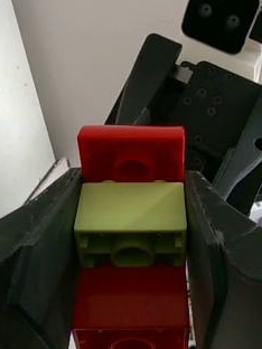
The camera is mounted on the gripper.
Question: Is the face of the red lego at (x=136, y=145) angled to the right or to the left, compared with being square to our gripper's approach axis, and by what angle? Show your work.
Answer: Normal (right, down, forward): x=-0.08, y=0.54, z=-0.83
Fingers: x=0.03, y=-0.84, z=0.55
Result: 2° left

